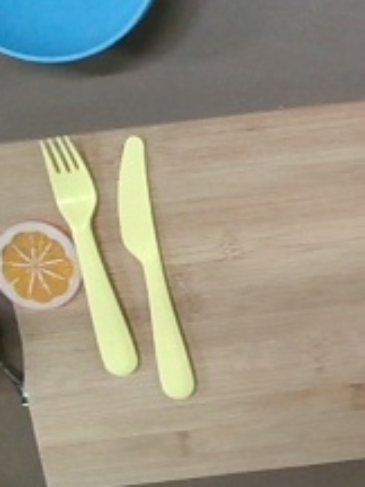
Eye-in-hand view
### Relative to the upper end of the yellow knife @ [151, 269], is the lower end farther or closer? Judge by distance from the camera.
Farther

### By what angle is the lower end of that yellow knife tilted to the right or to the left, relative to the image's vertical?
13° to the right

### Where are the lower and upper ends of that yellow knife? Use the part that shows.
[182, 398] and [120, 138]

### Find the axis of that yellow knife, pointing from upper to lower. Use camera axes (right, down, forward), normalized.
x=0.21, y=0.97, z=0.13

